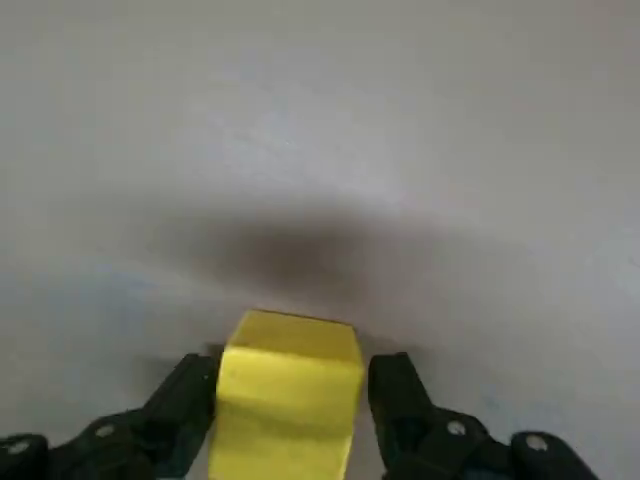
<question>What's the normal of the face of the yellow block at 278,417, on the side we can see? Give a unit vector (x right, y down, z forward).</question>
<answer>(0.04, 0.09, -1.00)</answer>
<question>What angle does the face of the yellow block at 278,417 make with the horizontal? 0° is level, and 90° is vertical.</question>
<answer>1°</answer>
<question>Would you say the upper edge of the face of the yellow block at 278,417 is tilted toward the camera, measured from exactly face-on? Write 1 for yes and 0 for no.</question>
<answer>1</answer>
